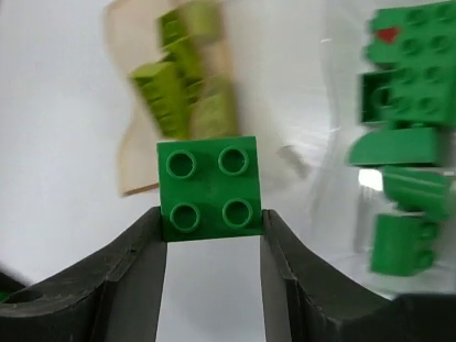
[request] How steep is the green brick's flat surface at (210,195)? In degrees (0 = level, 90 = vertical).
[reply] 38°
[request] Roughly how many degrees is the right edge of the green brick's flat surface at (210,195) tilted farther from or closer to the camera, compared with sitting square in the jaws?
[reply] 1° farther from the camera
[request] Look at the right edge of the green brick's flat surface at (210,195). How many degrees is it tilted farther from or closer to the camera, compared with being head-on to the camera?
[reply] 2° closer to the camera
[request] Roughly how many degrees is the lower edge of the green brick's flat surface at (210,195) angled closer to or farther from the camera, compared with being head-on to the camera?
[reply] 0°
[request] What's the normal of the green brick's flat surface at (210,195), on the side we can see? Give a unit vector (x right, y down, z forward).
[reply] (0.00, -0.06, -1.00)
